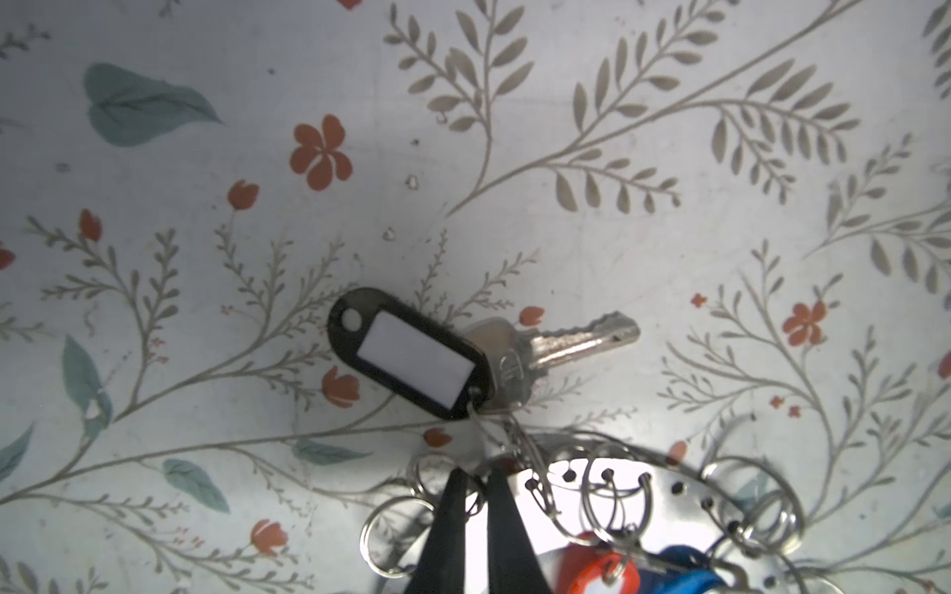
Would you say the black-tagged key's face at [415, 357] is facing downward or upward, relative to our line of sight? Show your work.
Normal (right, down, forward): x=0.03, y=0.15, z=-0.99
Result: down

